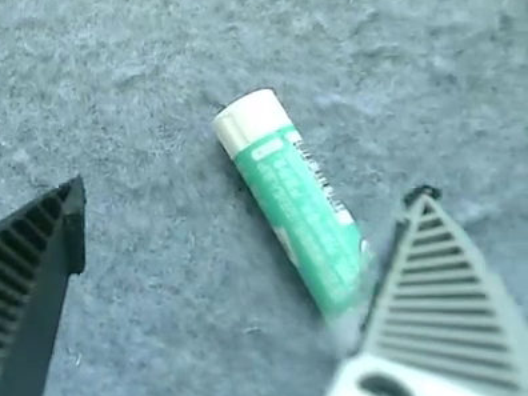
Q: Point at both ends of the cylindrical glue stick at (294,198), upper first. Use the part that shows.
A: (237,99) and (358,309)
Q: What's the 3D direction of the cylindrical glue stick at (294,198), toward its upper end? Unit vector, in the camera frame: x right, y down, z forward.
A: (-0.46, -0.87, 0.16)
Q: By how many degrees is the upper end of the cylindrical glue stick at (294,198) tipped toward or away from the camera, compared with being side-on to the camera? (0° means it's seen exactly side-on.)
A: 8° away
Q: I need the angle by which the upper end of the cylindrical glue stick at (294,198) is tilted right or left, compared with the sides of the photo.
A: 30° left
